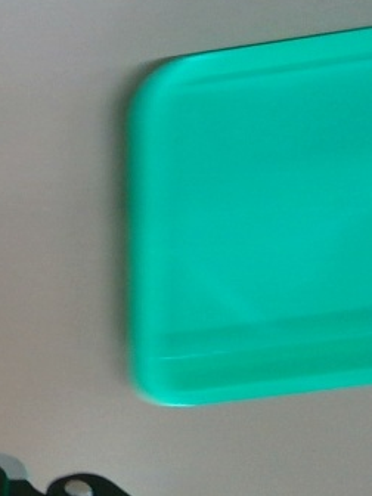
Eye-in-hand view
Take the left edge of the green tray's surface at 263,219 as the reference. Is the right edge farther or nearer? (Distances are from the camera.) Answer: Farther
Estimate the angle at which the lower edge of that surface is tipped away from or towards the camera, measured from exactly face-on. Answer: Away from the camera by 25°
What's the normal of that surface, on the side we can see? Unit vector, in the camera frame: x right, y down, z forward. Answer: [0.42, 0.41, -0.81]
